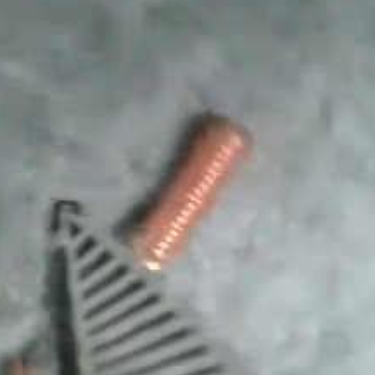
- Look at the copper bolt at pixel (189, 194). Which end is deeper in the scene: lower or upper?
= The lower end
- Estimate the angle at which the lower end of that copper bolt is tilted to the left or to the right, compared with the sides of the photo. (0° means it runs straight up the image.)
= 33° to the left
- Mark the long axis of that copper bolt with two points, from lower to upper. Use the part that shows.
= (143, 264) and (235, 123)
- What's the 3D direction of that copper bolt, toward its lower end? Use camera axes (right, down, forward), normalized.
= [-0.51, 0.80, 0.31]
